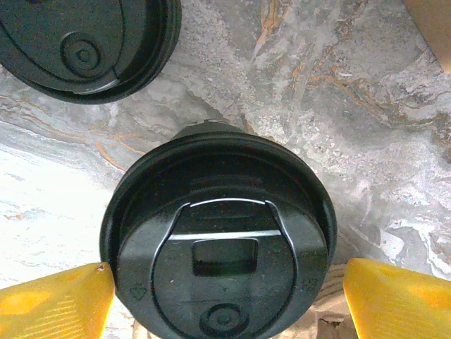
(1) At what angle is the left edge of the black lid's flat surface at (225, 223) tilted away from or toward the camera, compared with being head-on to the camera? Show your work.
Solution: Normal (right, down, forward): [0.15, 0.40, -0.91]
Result: Toward by 10°
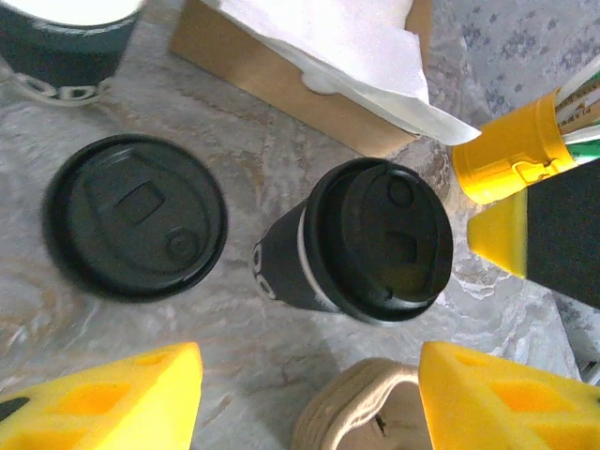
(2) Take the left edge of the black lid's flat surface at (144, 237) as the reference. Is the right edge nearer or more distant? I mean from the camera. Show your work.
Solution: Normal (right, down, forward): [0.56, -0.07, -0.82]
Result: More distant
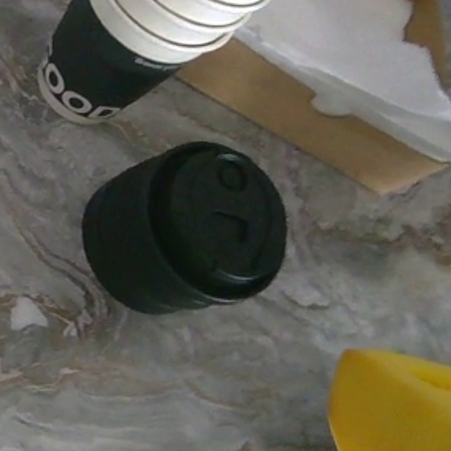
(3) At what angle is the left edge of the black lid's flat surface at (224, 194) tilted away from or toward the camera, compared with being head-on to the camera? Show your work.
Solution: Normal (right, down, forward): [0.57, -0.27, -0.78]
Result: Toward by 36°
